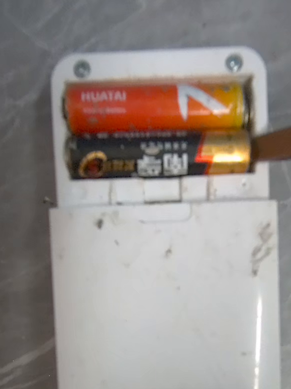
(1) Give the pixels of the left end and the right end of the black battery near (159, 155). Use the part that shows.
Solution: (65, 157) and (251, 153)
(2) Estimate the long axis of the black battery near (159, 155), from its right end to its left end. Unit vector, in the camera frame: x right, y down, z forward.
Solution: x=-0.99, y=0.03, z=0.12
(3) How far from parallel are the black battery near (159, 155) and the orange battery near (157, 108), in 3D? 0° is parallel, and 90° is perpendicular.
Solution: 2°
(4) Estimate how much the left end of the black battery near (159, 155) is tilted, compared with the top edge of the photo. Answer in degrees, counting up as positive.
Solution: -1
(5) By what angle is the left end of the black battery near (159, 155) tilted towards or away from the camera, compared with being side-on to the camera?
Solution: 5° away
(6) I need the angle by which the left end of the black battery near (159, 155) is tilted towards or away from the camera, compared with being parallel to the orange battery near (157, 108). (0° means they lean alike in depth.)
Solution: 2° away
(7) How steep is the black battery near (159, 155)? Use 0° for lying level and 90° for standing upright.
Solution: 5°
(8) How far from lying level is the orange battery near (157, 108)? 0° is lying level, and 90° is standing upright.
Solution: 7°
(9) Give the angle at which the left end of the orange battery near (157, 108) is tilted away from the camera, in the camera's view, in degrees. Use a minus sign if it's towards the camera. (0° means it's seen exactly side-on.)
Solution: 2
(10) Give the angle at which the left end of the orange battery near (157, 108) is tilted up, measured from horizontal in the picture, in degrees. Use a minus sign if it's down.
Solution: -1
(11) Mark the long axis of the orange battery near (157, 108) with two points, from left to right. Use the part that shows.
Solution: (63, 109) and (249, 107)
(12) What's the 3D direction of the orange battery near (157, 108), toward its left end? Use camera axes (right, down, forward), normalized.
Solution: x=-1.00, y=0.02, z=0.08
